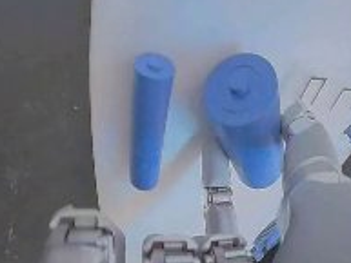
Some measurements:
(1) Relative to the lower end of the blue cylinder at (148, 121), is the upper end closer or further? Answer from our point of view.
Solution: closer
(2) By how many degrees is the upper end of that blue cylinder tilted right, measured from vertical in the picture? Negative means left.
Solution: 6
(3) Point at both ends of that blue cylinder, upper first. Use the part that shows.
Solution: (157, 53) and (142, 189)
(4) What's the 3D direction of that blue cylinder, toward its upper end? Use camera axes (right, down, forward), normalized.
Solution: (0.17, -0.75, -0.64)
